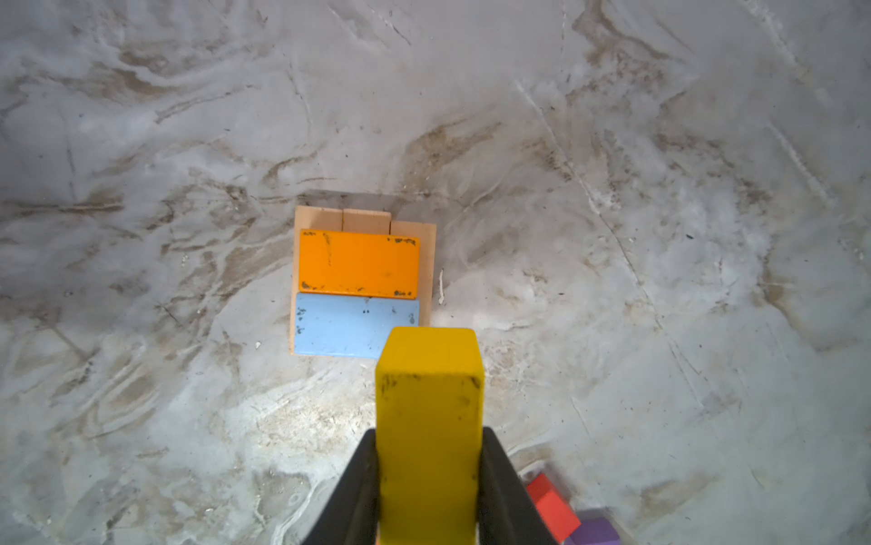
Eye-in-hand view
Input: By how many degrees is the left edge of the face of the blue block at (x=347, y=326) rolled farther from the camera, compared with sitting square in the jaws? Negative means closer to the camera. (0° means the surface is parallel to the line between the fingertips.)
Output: -3
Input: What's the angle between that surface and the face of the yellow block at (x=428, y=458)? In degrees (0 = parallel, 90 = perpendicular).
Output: 5°
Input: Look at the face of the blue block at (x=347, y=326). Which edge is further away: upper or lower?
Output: The lower edge
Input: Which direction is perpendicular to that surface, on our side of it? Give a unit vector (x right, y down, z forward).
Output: (0.09, 0.09, -0.99)
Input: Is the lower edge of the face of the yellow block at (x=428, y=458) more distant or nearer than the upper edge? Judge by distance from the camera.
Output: More distant
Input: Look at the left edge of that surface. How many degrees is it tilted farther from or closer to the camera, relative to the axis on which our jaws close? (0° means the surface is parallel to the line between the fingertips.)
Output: Farther from the camera by 1°
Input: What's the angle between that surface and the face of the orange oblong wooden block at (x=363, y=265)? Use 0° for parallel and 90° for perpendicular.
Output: 5°
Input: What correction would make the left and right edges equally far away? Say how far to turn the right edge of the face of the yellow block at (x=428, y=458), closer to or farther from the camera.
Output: 0°
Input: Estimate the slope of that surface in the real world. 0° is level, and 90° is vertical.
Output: 5°
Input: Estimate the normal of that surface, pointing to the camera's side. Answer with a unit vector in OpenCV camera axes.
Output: (0.02, 0.14, -0.99)
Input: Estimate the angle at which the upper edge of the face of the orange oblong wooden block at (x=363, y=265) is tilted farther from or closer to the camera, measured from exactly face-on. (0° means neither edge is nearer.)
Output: Closer to the camera by 4°
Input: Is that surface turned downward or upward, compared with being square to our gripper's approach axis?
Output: Upward
